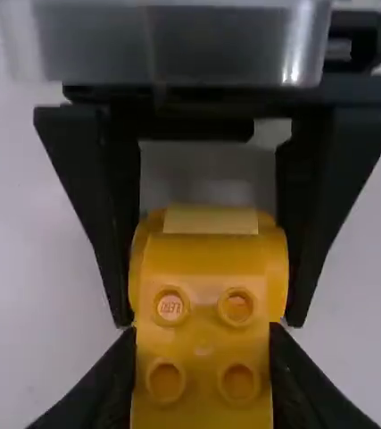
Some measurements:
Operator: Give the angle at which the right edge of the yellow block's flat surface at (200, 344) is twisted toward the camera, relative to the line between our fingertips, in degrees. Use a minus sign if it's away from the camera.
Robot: 1
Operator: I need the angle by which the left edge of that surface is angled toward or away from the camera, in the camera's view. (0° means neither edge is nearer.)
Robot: Away from the camera by 2 degrees.
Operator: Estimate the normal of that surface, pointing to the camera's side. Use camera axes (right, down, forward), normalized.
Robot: (-0.05, -0.40, -0.92)
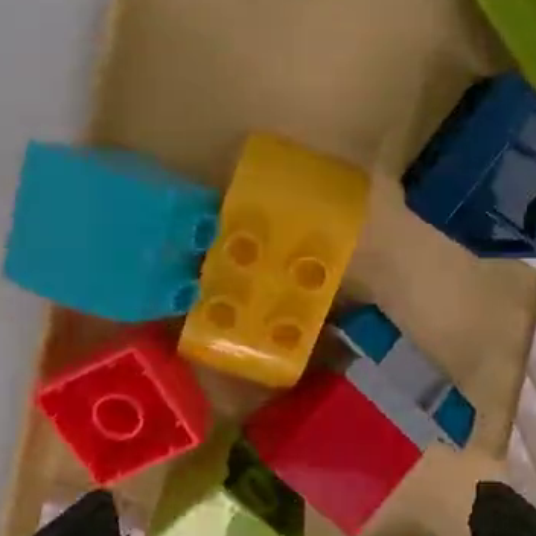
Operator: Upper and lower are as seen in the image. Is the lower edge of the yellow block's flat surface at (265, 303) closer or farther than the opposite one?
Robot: Farther.
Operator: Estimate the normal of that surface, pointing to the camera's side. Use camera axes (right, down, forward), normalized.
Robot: (-0.04, 0.29, -0.95)
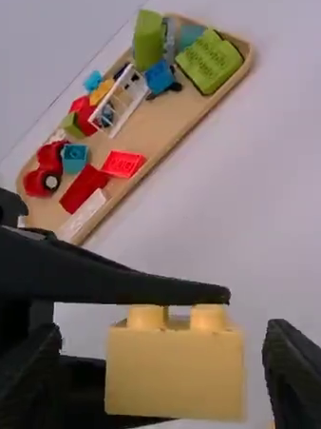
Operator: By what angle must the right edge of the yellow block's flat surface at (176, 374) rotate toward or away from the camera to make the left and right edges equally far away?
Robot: Turn it away from the camera by 4 degrees.
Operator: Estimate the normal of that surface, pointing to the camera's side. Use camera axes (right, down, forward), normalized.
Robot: (-0.11, -0.18, -0.98)
